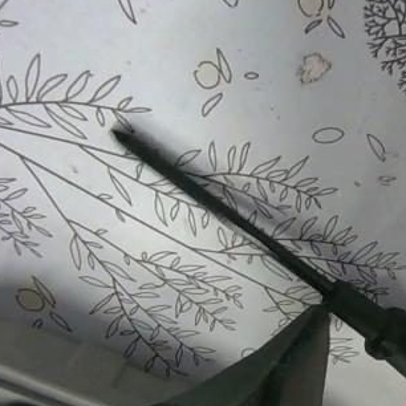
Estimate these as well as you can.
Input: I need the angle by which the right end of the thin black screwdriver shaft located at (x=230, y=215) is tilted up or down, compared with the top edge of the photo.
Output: Down by 36 degrees.
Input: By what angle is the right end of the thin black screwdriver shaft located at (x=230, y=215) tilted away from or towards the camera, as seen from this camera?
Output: Away by 6 degrees.
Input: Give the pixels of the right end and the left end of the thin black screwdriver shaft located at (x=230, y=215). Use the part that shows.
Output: (x=333, y=291) and (x=113, y=130)
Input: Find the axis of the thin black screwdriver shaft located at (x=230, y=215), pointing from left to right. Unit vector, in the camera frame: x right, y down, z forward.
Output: (0.79, 0.61, 0.05)
